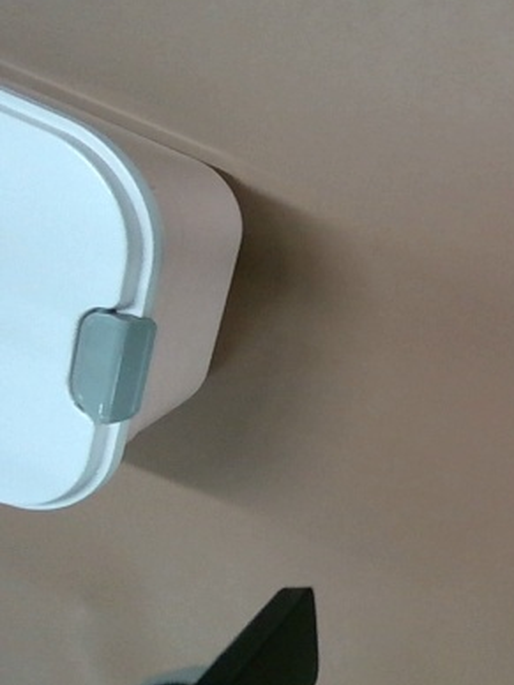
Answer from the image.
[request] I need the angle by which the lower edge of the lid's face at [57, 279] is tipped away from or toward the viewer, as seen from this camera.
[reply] Away from the viewer by 12 degrees.
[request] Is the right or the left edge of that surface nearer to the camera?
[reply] The right edge.
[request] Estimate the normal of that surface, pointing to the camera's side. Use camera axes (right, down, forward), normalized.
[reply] x=-0.45, y=0.23, z=-0.86
